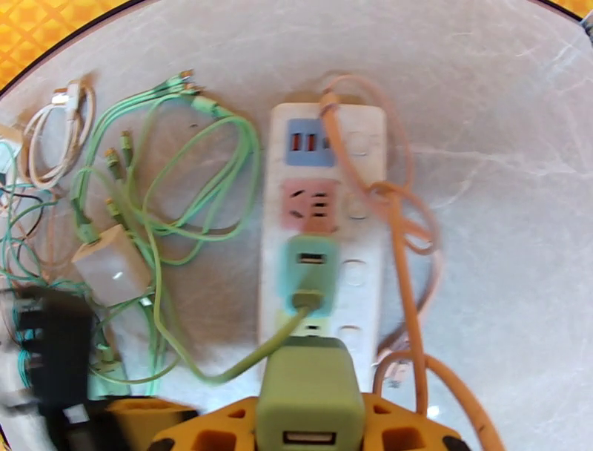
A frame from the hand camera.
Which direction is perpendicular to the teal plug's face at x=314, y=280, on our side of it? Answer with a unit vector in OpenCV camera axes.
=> (-0.09, -0.11, -0.99)
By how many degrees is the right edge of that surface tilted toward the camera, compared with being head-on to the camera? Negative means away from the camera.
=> 2
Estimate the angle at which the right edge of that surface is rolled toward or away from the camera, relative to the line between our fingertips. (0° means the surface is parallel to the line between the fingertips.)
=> toward by 3 degrees
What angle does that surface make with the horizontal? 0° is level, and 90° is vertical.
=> 1 degree
